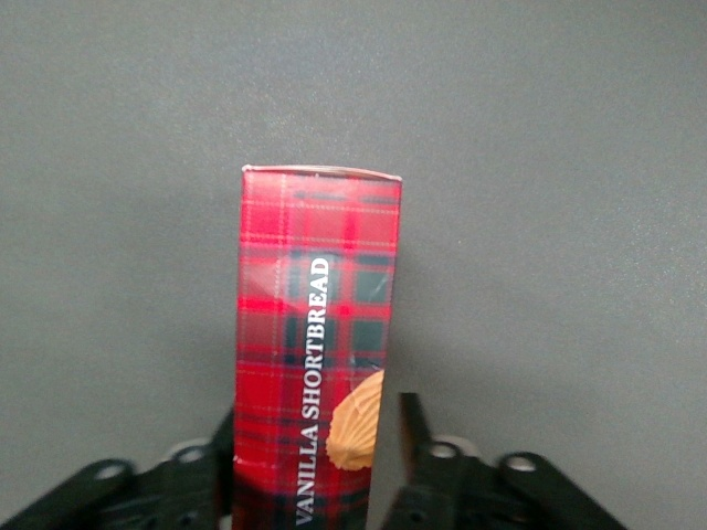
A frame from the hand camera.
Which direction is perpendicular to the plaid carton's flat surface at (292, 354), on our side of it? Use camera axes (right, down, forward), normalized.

(0.04, 0.08, -1.00)

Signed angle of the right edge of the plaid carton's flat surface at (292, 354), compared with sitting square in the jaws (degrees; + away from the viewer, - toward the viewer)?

3

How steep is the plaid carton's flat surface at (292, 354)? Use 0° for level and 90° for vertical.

2°

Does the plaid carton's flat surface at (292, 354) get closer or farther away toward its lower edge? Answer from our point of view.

farther away

